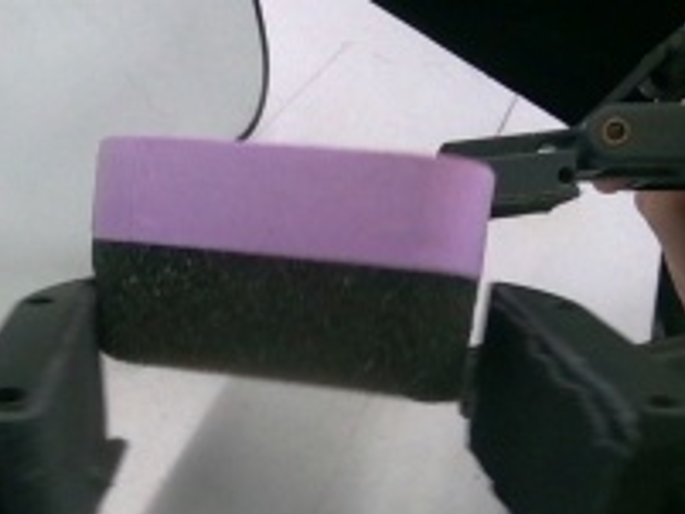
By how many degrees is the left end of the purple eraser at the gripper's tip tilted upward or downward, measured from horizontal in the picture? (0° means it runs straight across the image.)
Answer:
up by 4°
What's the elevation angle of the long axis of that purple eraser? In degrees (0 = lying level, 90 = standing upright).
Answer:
22°
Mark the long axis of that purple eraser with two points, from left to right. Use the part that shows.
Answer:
x=98, y=191 and x=487, y=220
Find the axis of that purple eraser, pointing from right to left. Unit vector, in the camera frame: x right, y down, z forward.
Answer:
[-1.00, -0.09, -0.01]
